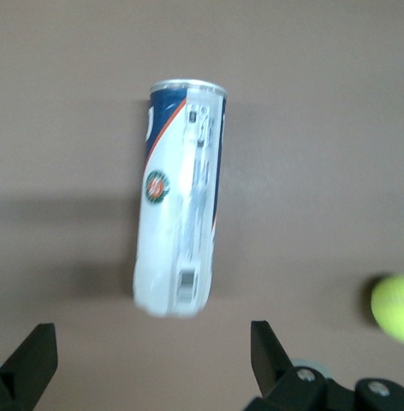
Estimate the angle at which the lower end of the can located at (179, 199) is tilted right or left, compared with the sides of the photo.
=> 5° left
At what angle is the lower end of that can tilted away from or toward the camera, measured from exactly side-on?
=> 0°
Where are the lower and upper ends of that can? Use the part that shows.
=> (168, 317) and (189, 79)
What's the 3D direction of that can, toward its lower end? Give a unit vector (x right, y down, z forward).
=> x=-0.09, y=1.00, z=0.01
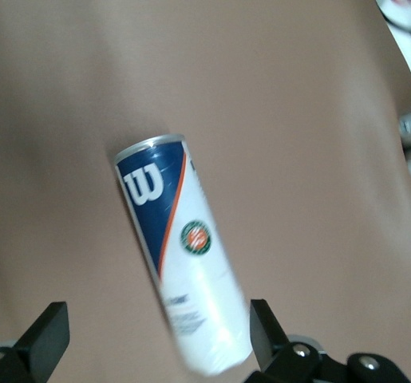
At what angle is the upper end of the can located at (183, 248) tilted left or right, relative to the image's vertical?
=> 20° left
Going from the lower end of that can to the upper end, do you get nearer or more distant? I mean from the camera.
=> nearer
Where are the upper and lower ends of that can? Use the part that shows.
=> (145, 140) and (227, 370)
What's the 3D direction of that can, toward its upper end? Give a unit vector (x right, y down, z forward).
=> x=-0.33, y=-0.94, z=-0.09
